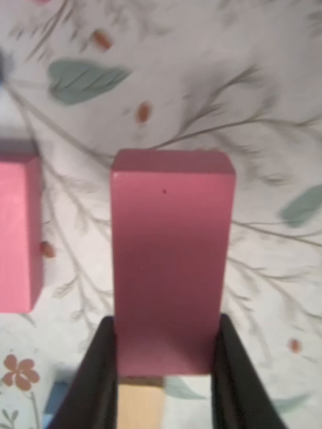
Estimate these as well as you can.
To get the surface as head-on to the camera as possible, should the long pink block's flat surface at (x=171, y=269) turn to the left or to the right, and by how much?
turn it 2° to the left
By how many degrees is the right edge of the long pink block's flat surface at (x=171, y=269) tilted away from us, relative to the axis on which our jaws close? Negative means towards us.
0
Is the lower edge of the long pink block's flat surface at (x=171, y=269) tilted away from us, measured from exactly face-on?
yes
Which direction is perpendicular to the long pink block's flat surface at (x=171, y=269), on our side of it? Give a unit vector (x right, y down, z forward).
(-0.01, 0.42, -0.91)
